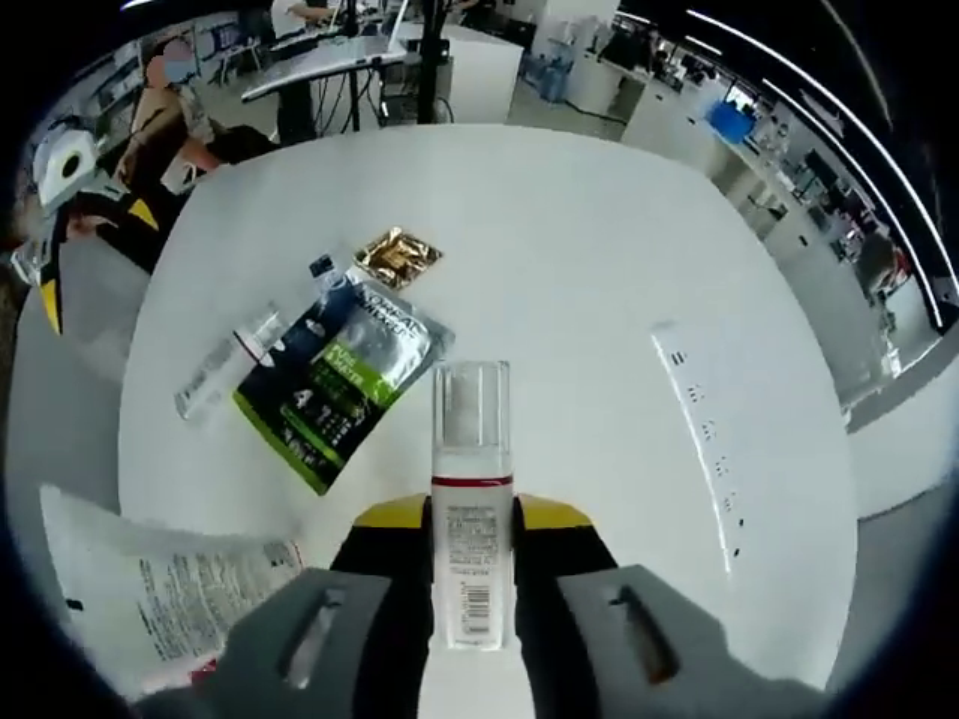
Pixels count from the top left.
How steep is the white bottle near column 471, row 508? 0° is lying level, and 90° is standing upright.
16 degrees
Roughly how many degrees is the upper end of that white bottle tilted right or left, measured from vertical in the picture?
0 degrees
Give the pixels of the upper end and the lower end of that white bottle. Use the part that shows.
column 470, row 361 and column 472, row 651
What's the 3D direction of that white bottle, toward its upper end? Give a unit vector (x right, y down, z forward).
[-0.01, -0.99, 0.16]
